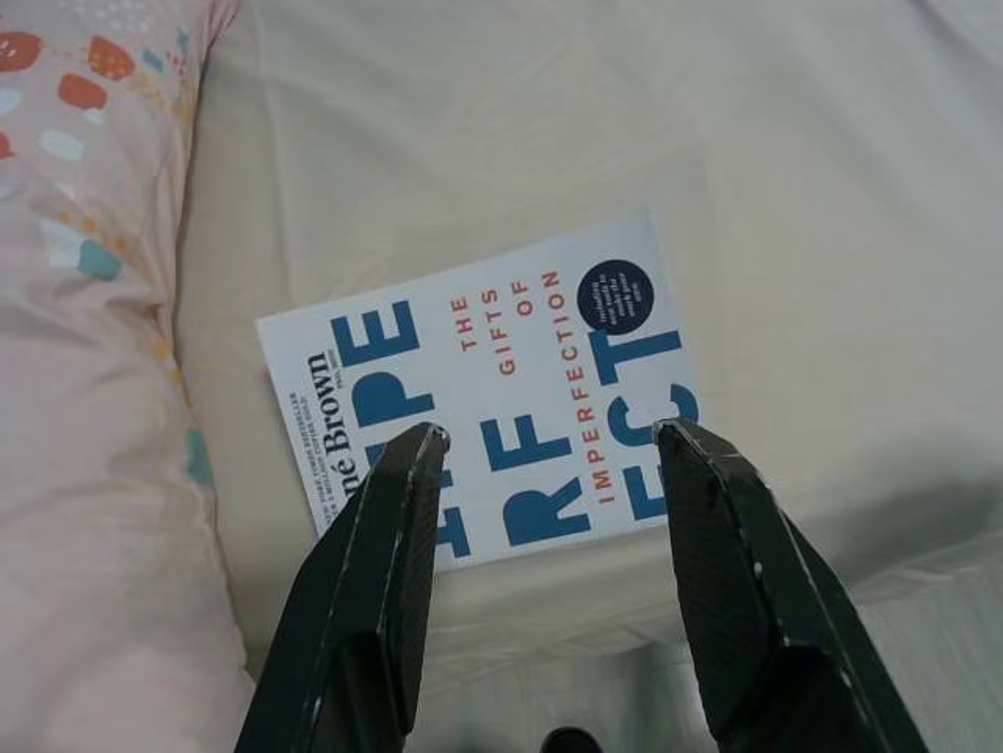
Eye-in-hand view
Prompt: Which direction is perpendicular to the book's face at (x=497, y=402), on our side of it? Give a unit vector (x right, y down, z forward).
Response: x=-0.10, y=0.00, z=-0.99

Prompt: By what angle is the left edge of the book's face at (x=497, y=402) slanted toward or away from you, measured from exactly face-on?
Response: 6° away from me

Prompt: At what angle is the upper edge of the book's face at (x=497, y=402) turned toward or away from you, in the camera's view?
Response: 2° toward me

